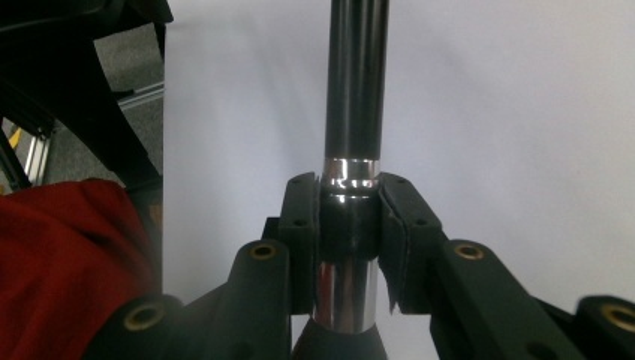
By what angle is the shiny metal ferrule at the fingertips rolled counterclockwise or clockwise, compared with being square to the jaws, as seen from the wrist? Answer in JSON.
{"direction": "counterclockwise", "degrees": 2}
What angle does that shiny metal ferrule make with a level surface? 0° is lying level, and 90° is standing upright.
43°
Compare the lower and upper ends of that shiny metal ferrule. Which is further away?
lower
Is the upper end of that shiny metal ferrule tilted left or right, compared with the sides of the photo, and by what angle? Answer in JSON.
{"direction": "none", "degrees": 0}
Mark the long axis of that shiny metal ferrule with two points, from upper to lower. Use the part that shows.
(348,159) and (347,331)
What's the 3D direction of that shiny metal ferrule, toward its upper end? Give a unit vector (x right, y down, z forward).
x=-0.02, y=-0.97, z=-0.26
